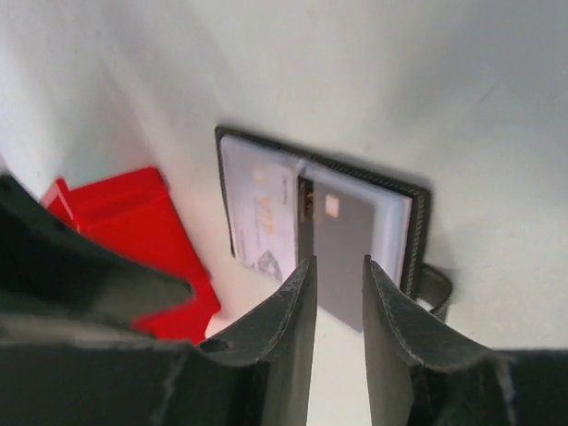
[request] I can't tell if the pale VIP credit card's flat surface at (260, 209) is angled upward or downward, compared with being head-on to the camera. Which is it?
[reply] Downward
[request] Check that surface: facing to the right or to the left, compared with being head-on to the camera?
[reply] To the left
